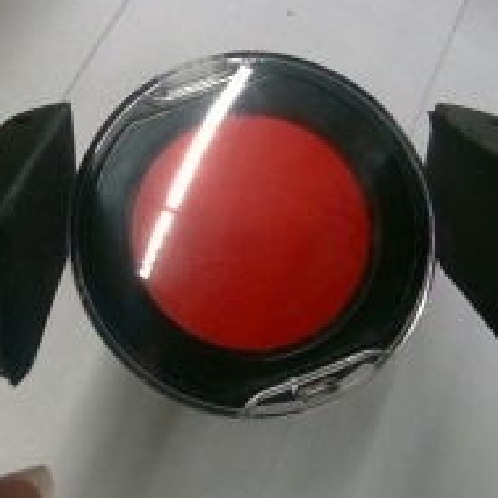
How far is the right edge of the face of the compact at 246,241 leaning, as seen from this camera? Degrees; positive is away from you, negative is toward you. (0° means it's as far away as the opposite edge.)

4

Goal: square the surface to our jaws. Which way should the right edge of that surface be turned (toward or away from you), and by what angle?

Turn it 1 degree toward me.

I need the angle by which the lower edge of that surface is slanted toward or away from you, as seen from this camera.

7 degrees toward me.

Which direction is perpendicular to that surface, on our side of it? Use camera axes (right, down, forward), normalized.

x=0.08, y=-0.11, z=-0.99

